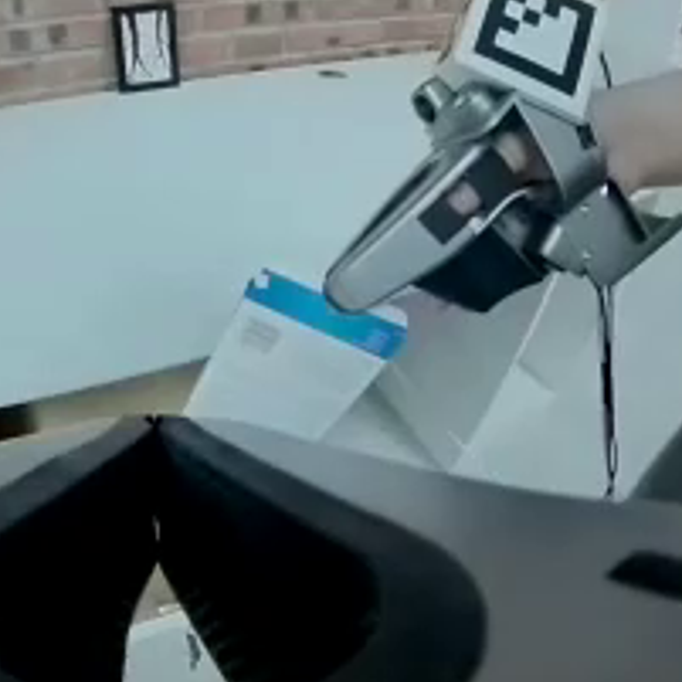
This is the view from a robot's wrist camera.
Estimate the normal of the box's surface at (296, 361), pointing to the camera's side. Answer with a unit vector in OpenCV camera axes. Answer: (-0.05, 0.60, -0.80)
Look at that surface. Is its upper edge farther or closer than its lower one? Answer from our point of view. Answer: closer
